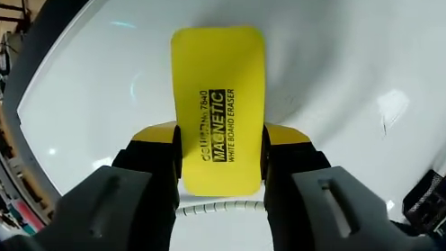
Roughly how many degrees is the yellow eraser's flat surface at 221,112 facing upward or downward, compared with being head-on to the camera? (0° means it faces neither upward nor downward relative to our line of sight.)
downward by 19°
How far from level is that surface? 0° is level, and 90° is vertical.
6°
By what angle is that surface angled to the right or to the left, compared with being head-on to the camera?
0°
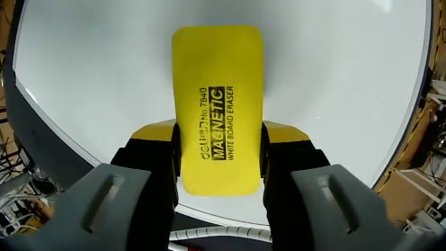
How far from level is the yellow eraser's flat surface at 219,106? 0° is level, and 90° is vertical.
7°
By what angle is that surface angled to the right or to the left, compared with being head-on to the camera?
to the right by 1°
